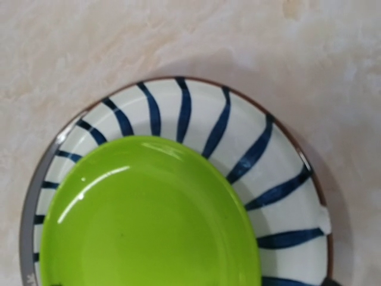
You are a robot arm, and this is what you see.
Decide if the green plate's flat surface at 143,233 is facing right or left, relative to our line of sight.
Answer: left
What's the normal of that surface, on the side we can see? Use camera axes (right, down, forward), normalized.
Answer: (-0.38, -0.18, -0.91)
